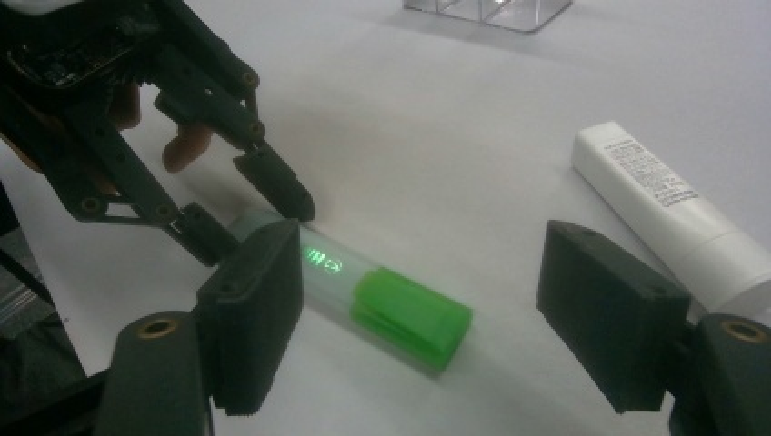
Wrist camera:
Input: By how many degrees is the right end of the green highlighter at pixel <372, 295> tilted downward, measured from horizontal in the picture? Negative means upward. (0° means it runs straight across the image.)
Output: 31
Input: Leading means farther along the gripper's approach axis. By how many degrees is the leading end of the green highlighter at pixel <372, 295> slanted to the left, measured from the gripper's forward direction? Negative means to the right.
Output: 52
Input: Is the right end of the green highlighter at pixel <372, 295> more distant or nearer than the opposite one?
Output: Nearer.
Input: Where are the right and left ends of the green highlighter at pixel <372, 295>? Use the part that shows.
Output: <457, 345> and <289, 246>
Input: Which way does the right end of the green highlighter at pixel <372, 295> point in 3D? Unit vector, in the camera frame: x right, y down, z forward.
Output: [0.78, 0.35, -0.52]
